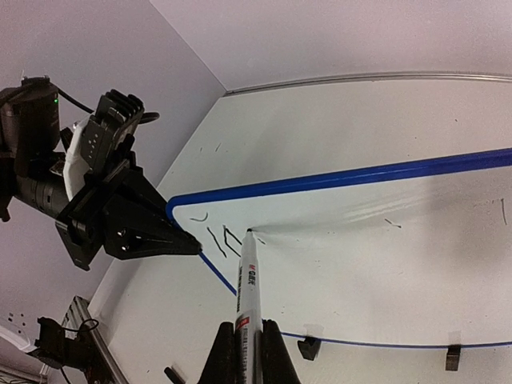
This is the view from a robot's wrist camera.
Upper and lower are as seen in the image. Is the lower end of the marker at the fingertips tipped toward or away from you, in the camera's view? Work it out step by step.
Ends: lower (249, 383); upper (247, 230)
Axis, upper to lower (right, down, forward): [0.03, 0.34, -0.94]
Result: Toward me
